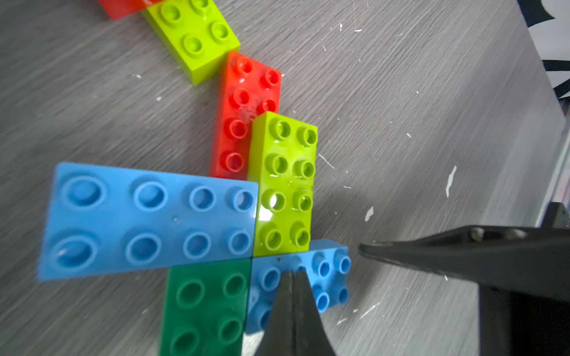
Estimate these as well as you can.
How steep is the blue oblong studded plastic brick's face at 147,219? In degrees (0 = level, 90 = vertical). 12 degrees
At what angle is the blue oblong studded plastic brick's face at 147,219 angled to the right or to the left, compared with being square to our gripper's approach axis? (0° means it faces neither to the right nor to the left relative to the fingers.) Right by 36 degrees
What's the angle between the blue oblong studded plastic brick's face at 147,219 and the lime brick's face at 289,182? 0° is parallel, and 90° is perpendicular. 5 degrees
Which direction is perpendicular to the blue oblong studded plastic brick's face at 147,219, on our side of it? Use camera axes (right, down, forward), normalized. [0.53, 0.04, -0.85]
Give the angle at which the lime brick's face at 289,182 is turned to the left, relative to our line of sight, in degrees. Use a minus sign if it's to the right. -29
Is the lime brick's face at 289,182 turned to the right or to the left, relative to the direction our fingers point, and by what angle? Right by 33 degrees
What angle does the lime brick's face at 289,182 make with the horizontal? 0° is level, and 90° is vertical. 8 degrees
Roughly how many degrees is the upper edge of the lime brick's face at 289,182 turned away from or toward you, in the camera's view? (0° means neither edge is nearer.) 0 degrees
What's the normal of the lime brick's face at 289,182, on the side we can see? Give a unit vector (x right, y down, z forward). [0.47, -0.02, -0.88]
